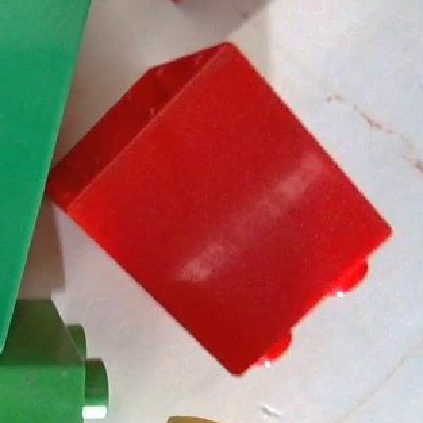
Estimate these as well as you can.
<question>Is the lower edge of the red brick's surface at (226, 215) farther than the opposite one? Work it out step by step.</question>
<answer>Normal (right, down, forward): (0.40, 0.16, -0.90)
Result: yes</answer>
